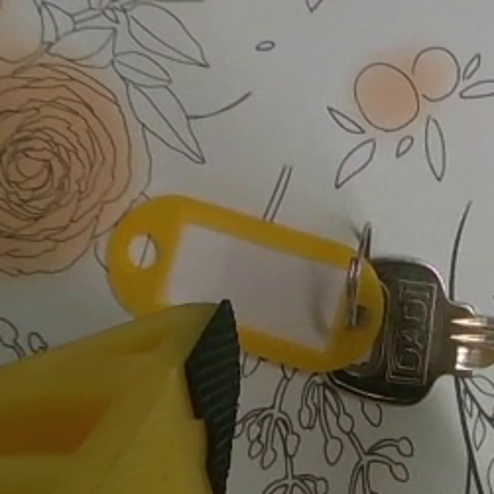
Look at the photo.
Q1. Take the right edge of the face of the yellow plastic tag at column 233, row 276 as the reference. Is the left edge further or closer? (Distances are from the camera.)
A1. Further.

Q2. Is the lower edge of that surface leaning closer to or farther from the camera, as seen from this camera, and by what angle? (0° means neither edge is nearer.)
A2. Farther from the camera by 7°.

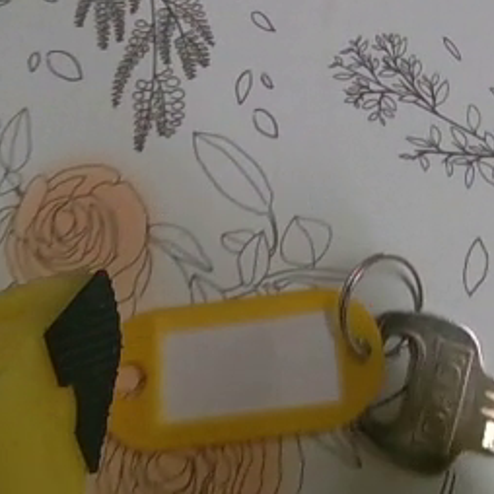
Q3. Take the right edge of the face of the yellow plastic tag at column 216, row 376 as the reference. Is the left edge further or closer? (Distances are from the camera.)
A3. Further.

